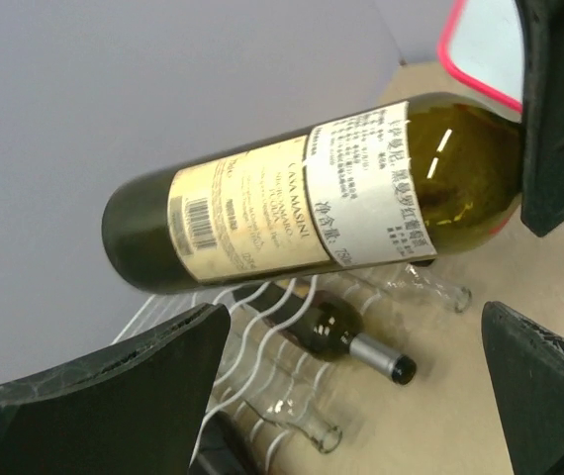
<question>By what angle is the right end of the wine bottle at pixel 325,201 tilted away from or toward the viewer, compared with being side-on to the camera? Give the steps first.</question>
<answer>Ends: right 528,160; left 104,246
Axis, left to right (right, down, forward): [0.86, -0.16, -0.48]
Result: 28° toward the viewer</answer>
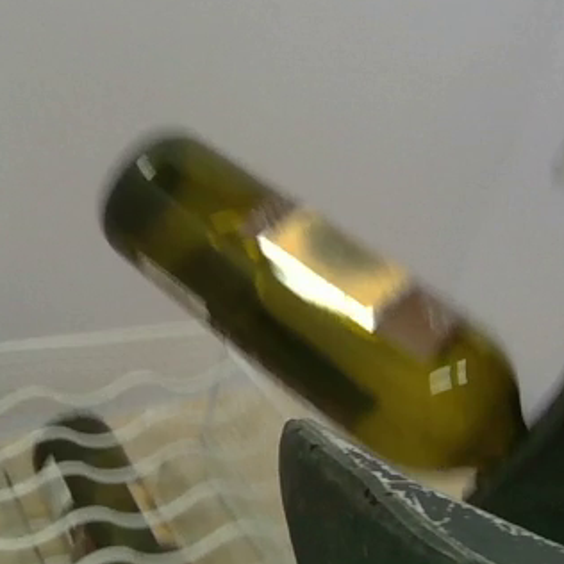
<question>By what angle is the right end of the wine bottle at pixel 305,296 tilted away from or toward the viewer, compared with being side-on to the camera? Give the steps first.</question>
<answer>Ends: right 511,445; left 120,163
Axis, left to right (right, down, forward): [0.78, 0.58, -0.25]
Result: 14° toward the viewer</answer>
